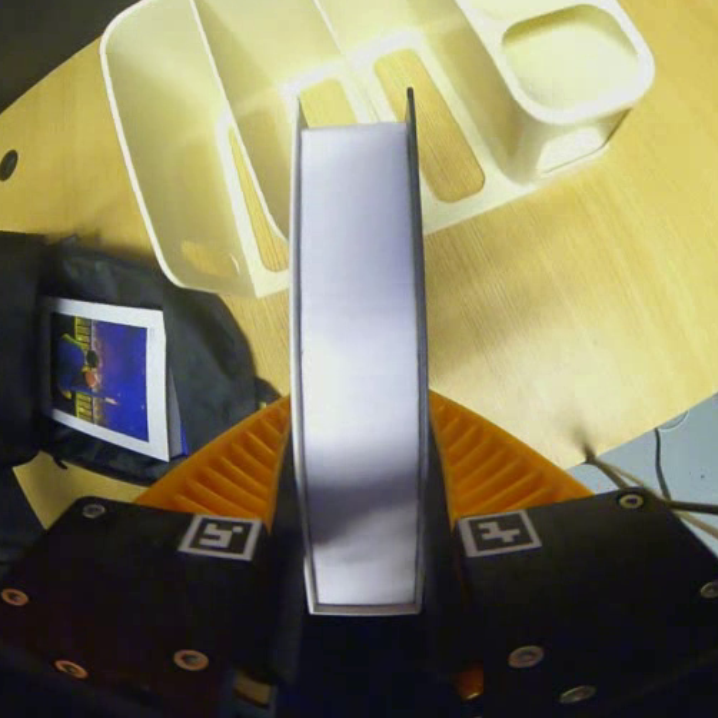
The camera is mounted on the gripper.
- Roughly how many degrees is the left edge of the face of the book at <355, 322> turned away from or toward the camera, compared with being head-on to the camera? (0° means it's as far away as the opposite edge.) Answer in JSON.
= {"direction": "away", "degrees": 7}
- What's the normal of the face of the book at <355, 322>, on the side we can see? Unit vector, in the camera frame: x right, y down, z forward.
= (-0.12, 0.09, -0.99)
